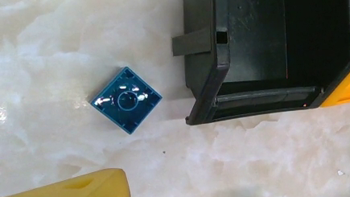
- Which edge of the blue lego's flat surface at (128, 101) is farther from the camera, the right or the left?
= right
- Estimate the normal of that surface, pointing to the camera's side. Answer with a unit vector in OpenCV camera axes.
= [0.33, -0.03, -0.94]
